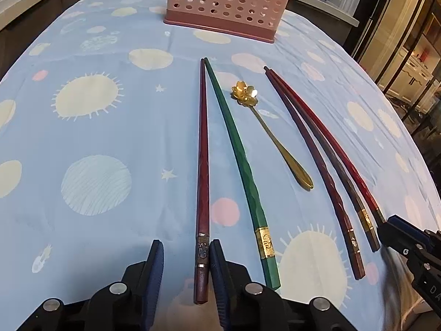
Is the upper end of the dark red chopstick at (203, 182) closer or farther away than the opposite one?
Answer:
Farther away.
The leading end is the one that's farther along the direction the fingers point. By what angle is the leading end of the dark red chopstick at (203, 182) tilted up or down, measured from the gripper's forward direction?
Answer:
Up by 45 degrees.
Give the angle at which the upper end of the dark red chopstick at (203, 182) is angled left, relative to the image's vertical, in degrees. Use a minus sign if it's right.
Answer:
0
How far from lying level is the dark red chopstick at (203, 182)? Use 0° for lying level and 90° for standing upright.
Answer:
0 degrees.
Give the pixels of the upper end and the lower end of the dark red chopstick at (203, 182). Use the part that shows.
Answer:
(202, 59) and (201, 304)
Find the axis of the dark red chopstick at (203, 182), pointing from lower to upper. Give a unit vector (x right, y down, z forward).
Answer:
x=-0.04, y=-0.82, z=0.57
